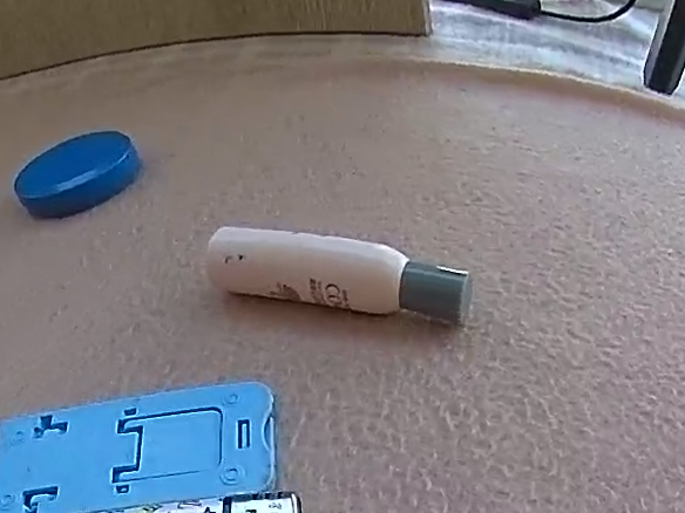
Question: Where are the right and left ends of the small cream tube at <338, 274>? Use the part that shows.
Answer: <470, 301> and <205, 257>

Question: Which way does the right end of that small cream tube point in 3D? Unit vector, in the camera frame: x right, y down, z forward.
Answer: (0.96, 0.14, -0.26)

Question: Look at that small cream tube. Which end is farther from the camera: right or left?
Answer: left

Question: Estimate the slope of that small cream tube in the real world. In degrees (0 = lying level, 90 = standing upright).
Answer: 4 degrees

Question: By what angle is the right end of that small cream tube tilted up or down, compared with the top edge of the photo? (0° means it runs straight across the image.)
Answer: 9 degrees down

